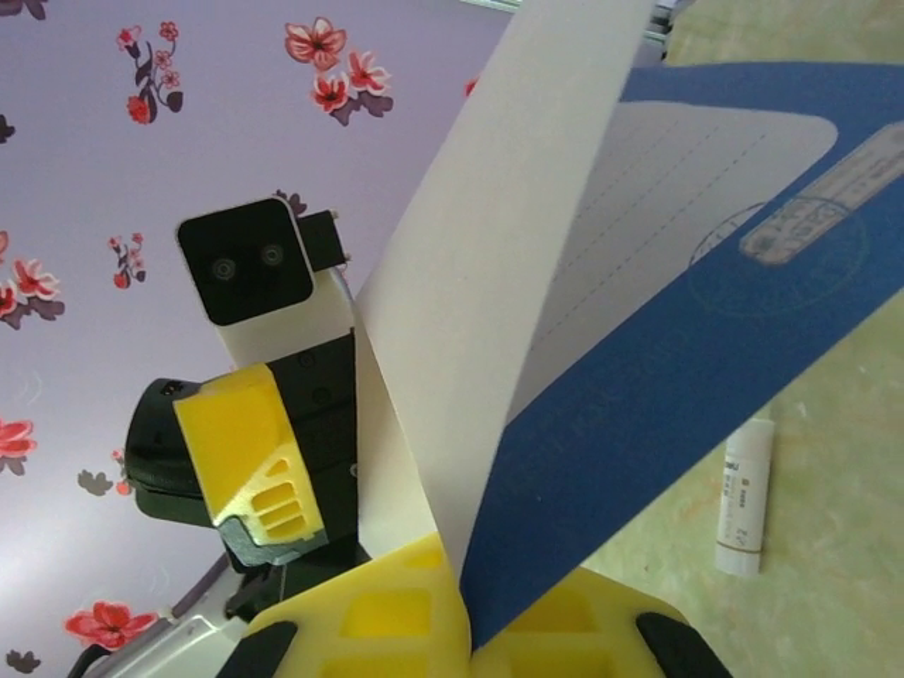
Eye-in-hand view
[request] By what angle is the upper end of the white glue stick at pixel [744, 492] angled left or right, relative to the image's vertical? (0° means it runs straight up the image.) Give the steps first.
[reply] Ends: upper [750, 413]; lower [737, 575]
Result: Right by 5°.
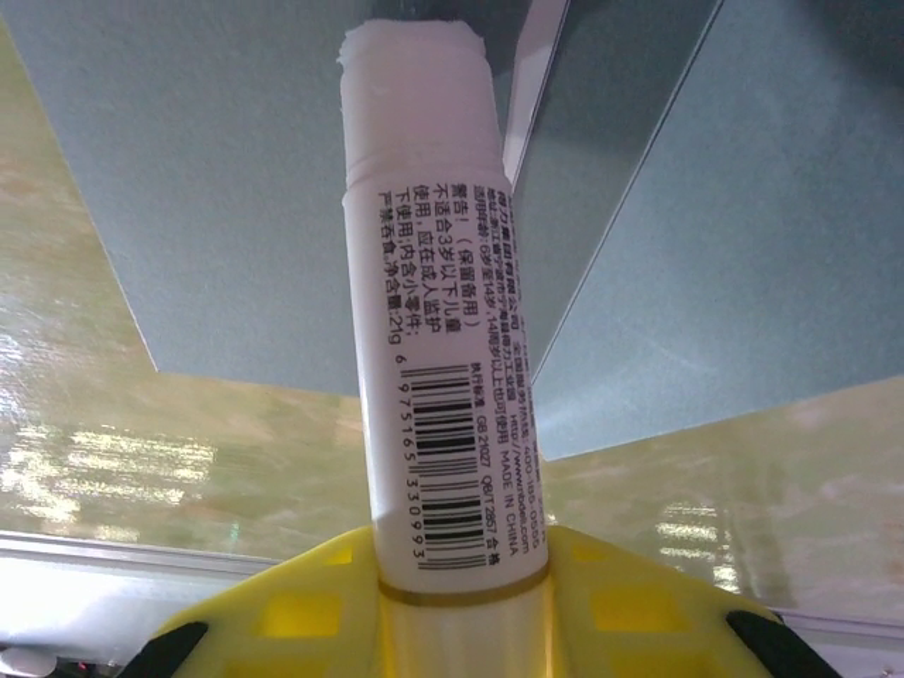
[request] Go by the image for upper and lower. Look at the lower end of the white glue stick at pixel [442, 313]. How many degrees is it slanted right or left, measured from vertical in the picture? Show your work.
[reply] Ends: lower [470, 595]; upper [413, 18]
Result: Right by 6°.
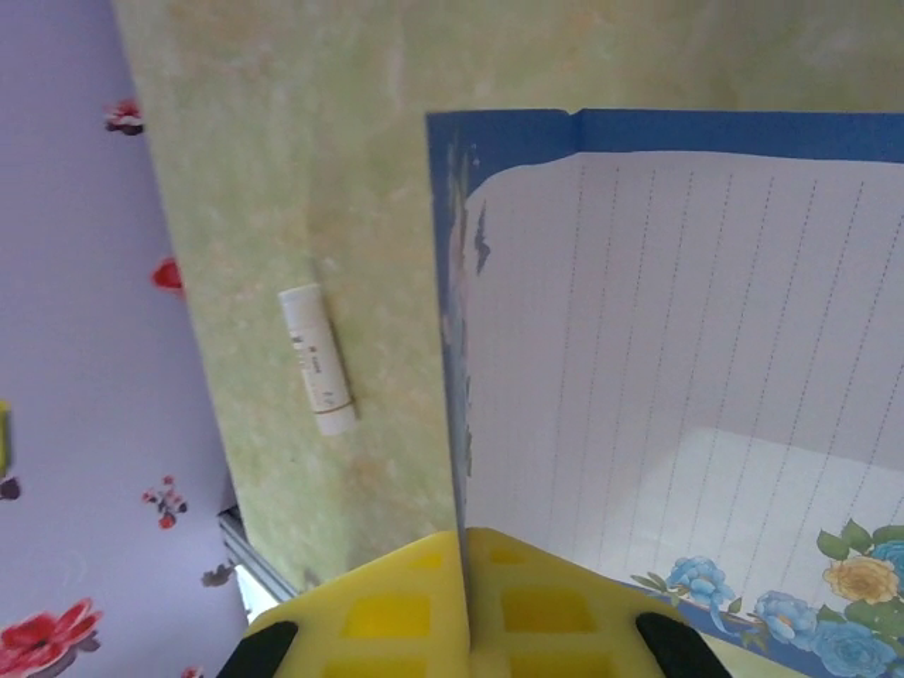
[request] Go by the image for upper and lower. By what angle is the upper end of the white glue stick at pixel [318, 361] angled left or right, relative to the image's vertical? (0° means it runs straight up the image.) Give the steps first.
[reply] Ends: upper [297, 287]; lower [338, 433]
Result: Left by 16°.
